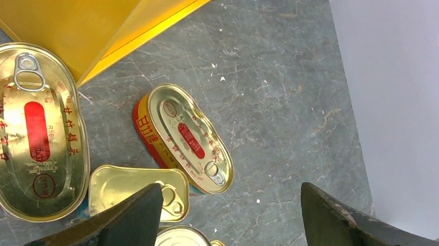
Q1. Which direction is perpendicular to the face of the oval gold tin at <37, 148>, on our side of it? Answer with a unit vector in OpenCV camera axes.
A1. [0.63, -0.27, -0.73]

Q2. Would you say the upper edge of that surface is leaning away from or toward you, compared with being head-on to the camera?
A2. away

